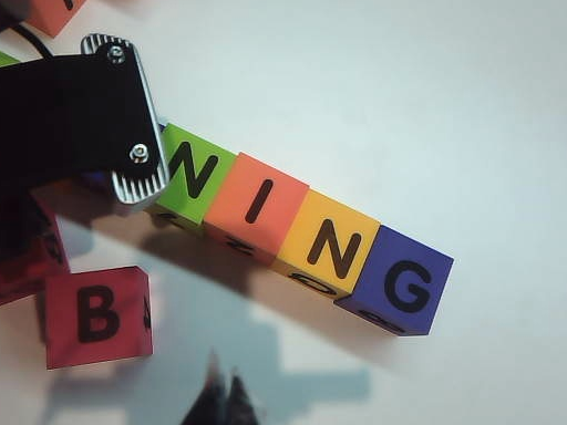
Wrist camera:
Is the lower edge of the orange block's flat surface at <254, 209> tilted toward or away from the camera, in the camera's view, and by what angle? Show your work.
Normal (right, down, forward): (0.13, -0.22, -0.97)
Result: 13° toward
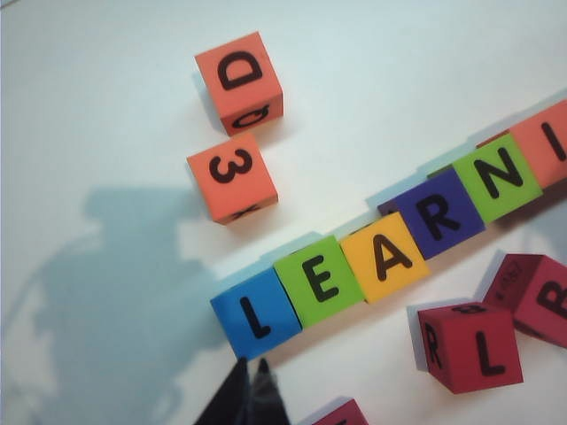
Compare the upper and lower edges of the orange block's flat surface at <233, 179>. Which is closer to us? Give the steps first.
Normal (right, down, forward): (0.00, -0.08, -1.00)
Result: Lower
